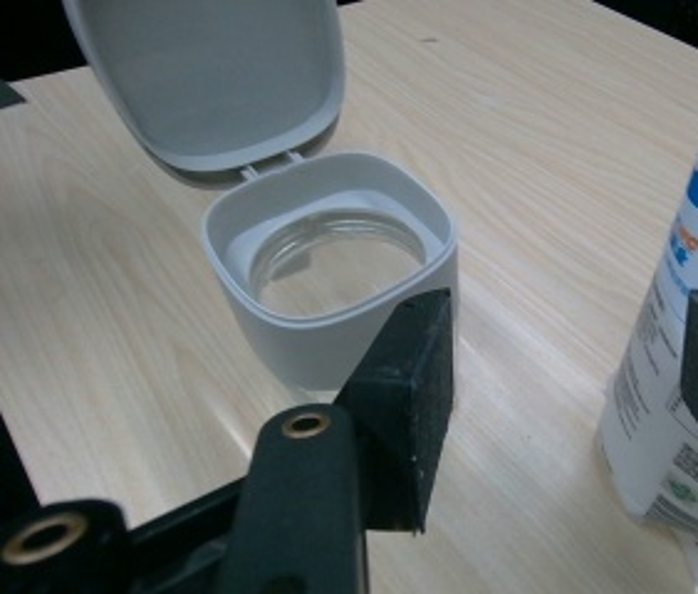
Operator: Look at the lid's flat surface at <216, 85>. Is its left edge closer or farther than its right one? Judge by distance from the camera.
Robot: closer
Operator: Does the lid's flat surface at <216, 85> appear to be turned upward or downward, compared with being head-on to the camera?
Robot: down
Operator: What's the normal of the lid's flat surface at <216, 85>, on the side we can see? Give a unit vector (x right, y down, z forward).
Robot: [0.46, 0.53, -0.71]
